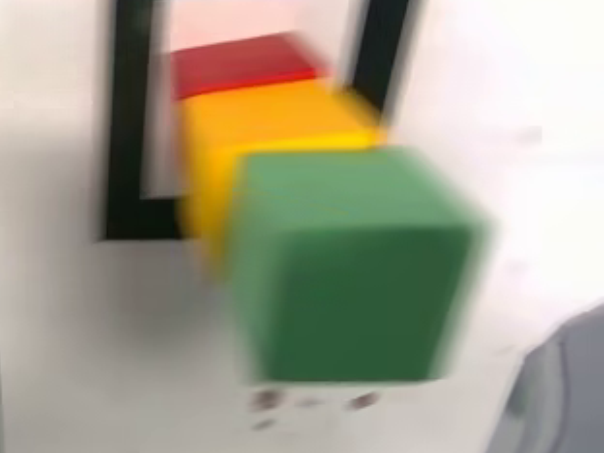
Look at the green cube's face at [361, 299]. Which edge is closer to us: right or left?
left

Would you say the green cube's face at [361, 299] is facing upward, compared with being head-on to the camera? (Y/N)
N

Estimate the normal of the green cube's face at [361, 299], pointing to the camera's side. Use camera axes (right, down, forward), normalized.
x=0.25, y=0.43, z=-0.87

